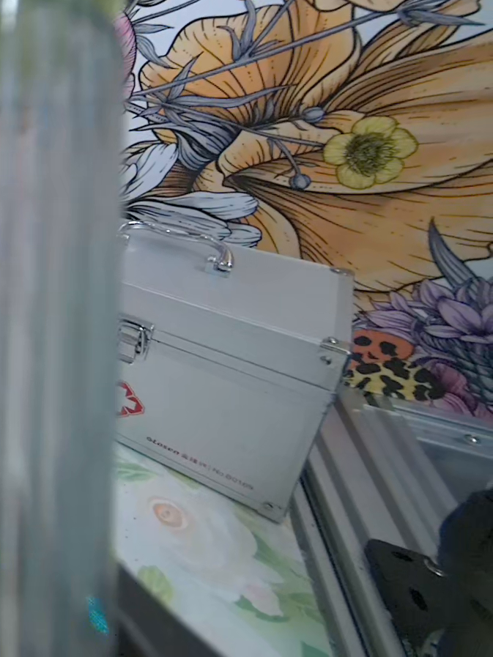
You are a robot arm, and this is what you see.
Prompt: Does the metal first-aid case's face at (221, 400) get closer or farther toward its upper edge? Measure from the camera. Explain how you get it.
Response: Normal (right, down, forward): x=-0.06, y=0.42, z=-0.90
Result: closer

